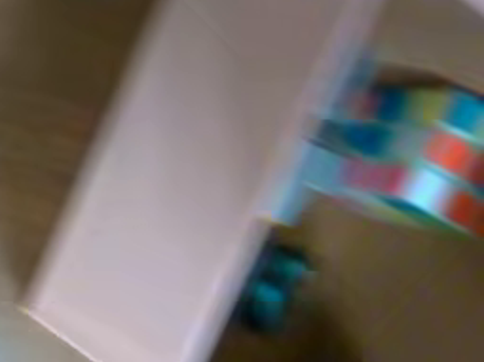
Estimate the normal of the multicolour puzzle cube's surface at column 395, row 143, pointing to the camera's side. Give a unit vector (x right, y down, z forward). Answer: [-0.61, -0.37, -0.70]
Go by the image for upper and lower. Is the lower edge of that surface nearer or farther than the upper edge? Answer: Nearer
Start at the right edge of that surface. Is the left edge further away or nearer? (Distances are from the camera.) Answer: Further away
